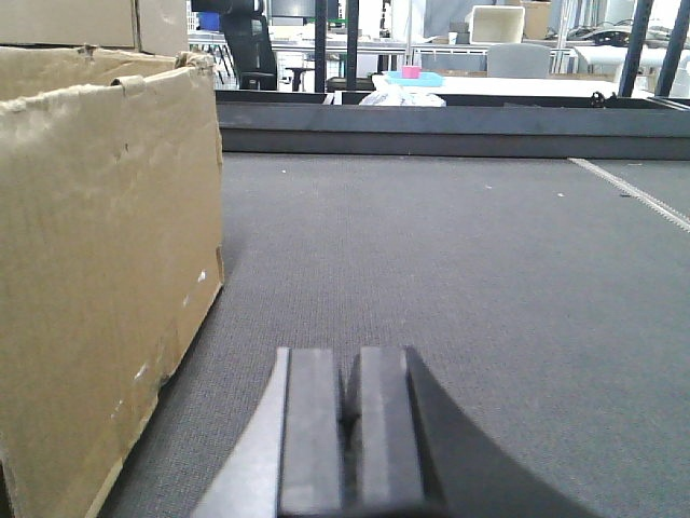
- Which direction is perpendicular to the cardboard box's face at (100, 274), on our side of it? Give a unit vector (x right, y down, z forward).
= (1.00, 0.06, -0.02)
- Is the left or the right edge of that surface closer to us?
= the left edge
